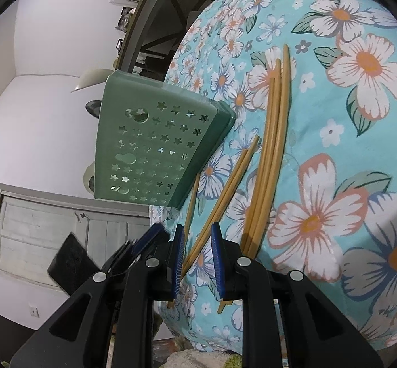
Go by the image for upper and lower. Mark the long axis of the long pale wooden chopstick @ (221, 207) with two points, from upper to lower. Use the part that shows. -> (258, 136) and (181, 275)
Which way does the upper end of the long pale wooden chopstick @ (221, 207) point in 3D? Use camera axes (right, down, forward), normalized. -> (0.37, -0.84, -0.41)
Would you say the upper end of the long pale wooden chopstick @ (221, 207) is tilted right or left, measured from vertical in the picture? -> Right.
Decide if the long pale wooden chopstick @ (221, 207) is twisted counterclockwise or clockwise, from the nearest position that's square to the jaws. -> Clockwise.
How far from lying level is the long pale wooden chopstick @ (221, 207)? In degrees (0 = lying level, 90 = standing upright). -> 1°.
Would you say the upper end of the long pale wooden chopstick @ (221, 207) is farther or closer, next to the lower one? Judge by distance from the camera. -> Closer.
